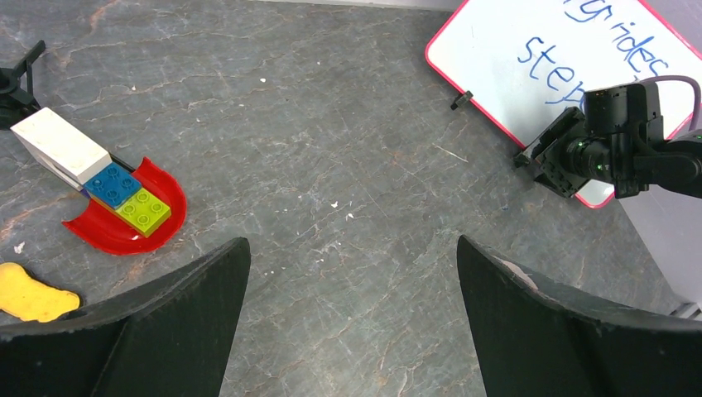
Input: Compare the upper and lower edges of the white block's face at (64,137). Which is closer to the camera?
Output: the lower edge
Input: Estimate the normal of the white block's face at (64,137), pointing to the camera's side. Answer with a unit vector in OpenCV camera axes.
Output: (0.34, -0.32, -0.88)
